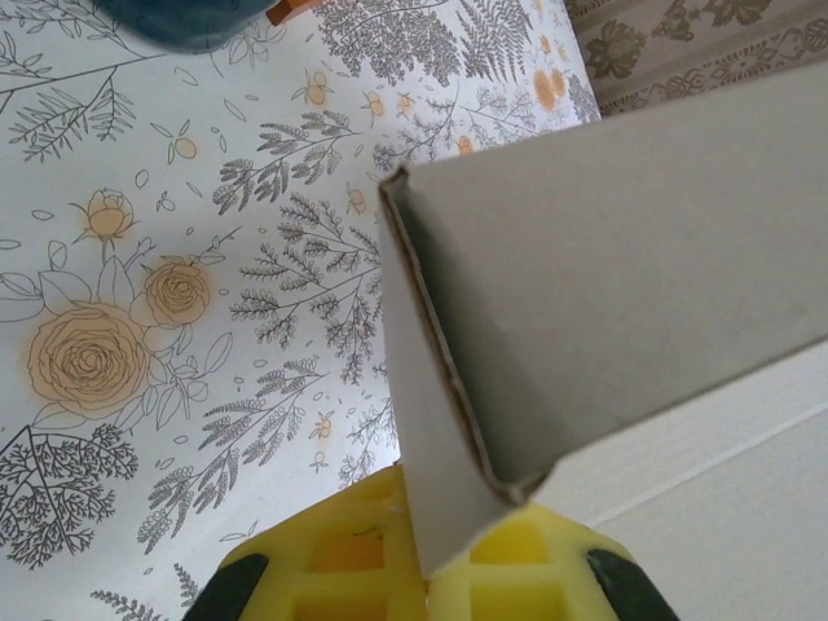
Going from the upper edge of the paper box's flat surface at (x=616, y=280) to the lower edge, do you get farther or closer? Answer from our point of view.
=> closer
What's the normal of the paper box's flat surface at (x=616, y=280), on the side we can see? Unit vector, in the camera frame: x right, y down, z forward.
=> [-0.04, -0.52, -0.85]
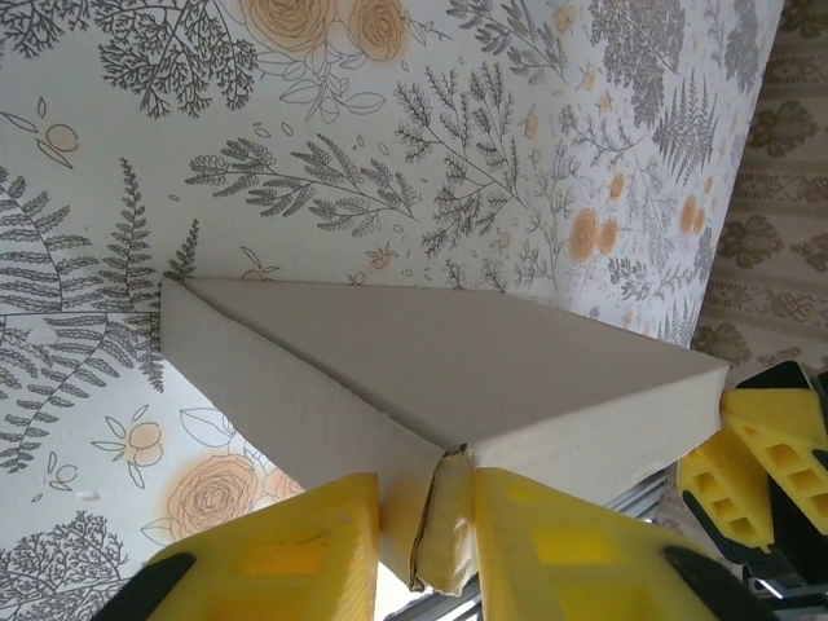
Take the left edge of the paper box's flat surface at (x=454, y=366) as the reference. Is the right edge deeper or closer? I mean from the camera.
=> deeper
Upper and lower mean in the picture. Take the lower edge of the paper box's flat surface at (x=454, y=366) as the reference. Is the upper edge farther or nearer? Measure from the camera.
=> farther
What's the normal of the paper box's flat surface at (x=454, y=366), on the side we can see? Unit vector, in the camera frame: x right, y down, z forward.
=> [0.19, -0.96, -0.20]
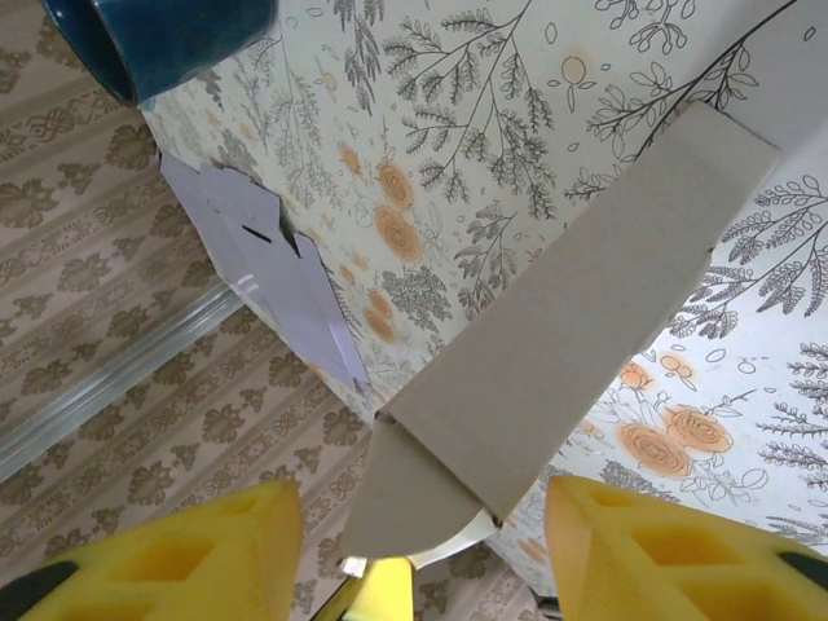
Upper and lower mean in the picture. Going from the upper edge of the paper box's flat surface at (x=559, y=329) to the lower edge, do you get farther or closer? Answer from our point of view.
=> closer
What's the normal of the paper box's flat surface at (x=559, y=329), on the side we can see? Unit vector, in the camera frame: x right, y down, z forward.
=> [0.12, -0.40, -0.91]
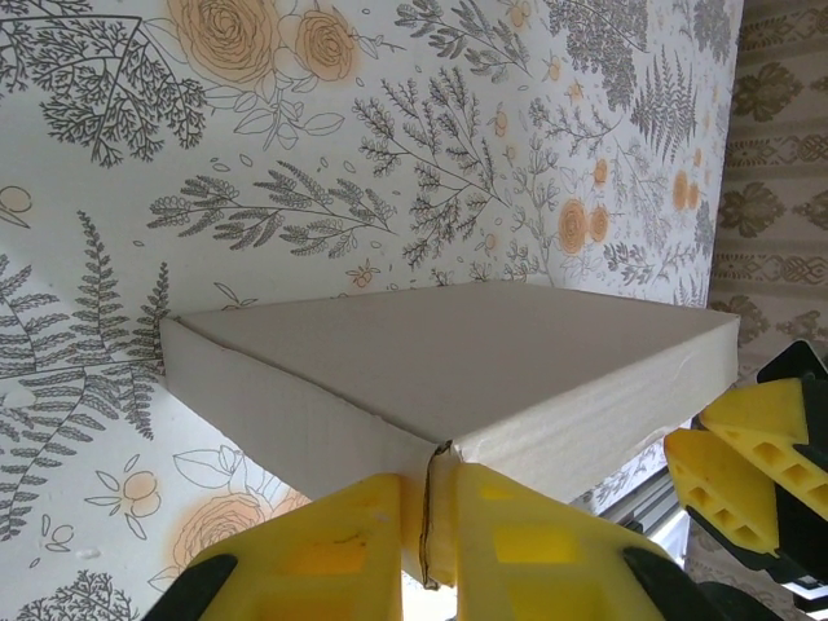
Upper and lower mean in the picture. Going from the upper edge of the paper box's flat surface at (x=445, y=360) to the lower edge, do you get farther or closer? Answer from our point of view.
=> closer
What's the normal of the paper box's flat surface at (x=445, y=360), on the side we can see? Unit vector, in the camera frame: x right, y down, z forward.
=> [0.05, -0.98, -0.20]
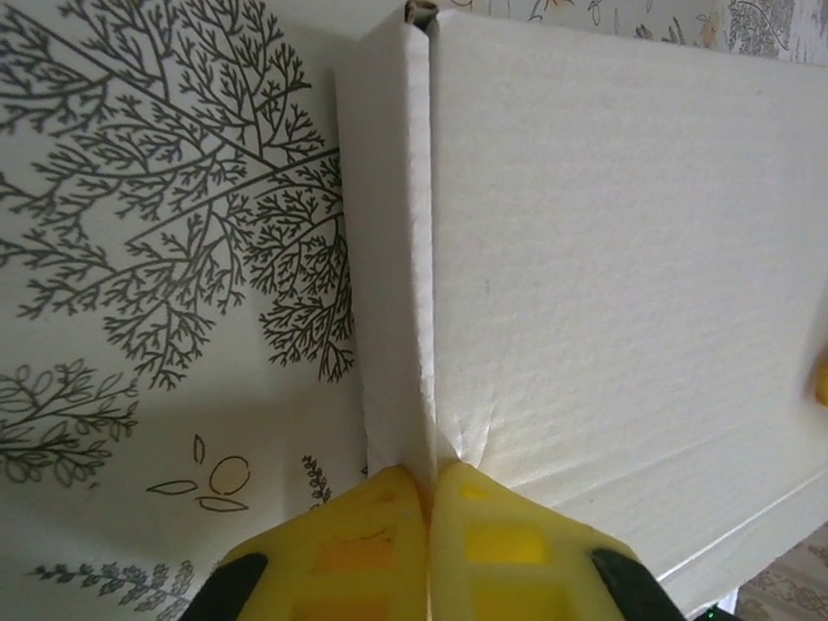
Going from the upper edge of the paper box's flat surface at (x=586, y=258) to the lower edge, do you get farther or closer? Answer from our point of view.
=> farther
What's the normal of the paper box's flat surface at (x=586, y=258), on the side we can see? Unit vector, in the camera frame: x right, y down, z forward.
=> [0.56, 0.21, -0.80]
